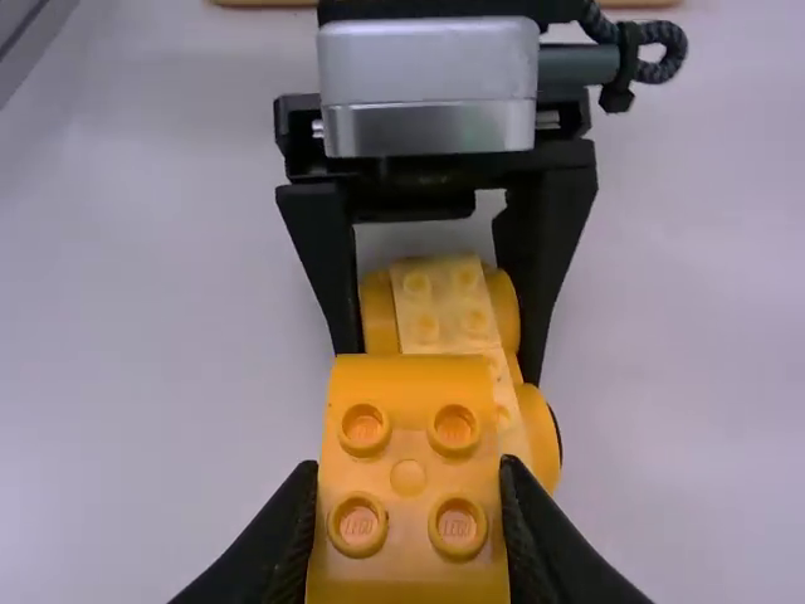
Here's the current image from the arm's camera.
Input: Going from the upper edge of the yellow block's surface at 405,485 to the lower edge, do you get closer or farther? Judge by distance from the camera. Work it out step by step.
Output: Normal (right, down, forward): [0.01, -0.58, -0.81]
Result: closer
